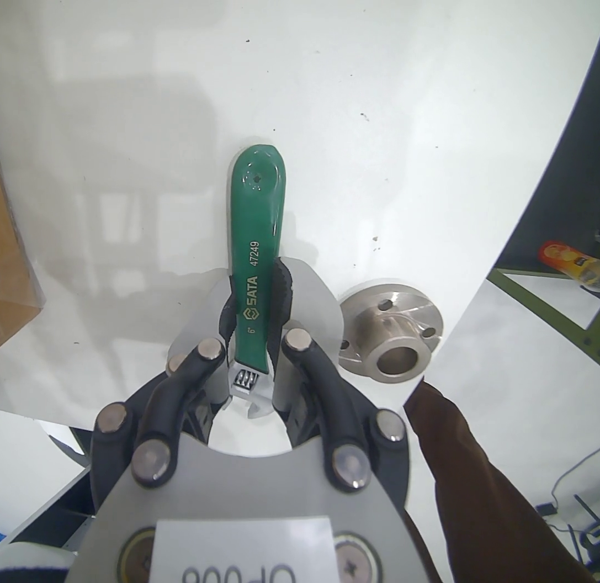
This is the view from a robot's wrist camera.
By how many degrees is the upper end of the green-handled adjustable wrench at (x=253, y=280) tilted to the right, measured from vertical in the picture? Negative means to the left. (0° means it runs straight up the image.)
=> 2
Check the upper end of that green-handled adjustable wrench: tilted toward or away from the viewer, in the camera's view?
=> toward
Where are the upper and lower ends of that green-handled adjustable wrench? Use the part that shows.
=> (x=258, y=144) and (x=247, y=416)
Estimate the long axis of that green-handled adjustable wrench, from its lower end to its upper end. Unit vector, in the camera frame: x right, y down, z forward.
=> x=0.11, y=-0.89, z=-0.45
